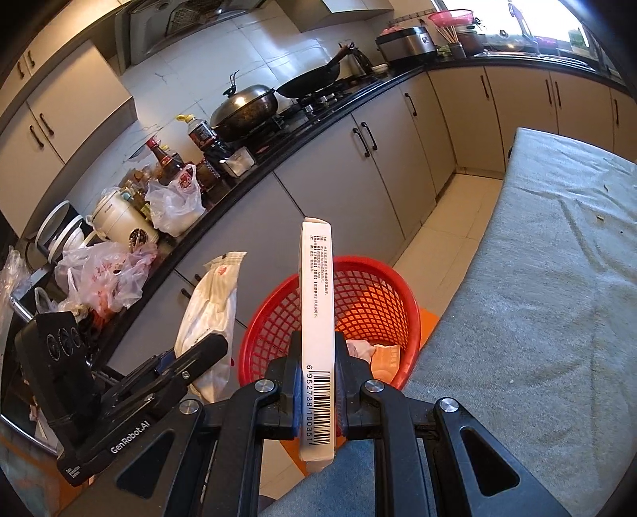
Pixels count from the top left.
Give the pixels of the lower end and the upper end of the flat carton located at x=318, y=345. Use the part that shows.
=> x=317, y=471 and x=317, y=217
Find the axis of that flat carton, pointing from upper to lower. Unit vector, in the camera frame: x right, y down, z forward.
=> x=0.00, y=0.91, z=-0.42
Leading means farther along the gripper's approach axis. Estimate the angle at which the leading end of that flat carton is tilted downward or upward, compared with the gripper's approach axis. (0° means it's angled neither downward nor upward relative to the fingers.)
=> upward by 54 degrees
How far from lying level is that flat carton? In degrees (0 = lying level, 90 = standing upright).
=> 19 degrees
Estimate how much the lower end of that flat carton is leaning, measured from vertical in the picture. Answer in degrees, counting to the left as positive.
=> 0
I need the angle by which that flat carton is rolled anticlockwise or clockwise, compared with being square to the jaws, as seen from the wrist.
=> 0 degrees
